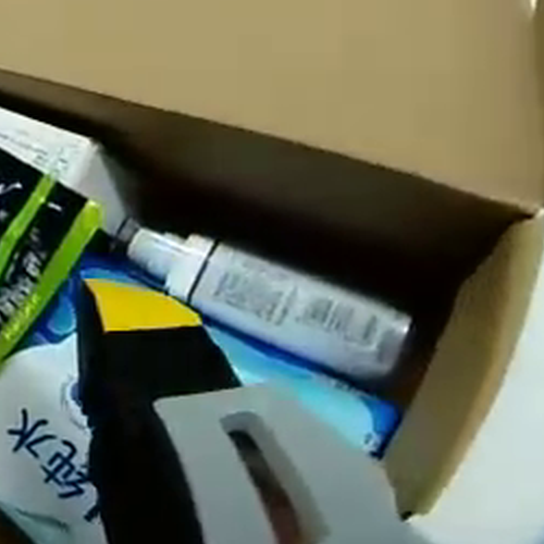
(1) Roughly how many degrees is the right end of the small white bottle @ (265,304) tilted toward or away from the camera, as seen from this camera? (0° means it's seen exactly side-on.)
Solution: Toward by 11 deg.
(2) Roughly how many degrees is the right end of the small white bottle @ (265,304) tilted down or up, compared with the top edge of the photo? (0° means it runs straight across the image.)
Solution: Down by 25 deg.
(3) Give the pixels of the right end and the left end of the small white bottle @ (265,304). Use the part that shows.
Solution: (397,361) and (131,238)
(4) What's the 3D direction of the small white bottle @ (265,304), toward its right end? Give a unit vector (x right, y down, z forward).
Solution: [0.89, 0.41, -0.20]
